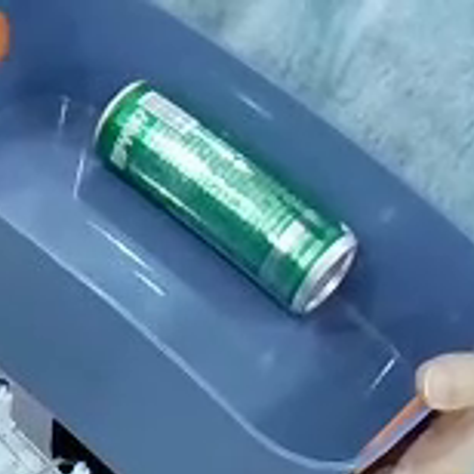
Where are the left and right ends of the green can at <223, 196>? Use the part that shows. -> <104, 112> and <337, 288>
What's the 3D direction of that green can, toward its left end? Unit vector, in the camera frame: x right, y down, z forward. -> (-0.77, -0.59, 0.25)
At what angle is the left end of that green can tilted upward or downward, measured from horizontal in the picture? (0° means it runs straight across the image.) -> up by 37°
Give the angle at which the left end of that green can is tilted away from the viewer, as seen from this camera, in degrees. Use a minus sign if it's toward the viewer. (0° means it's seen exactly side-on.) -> 16
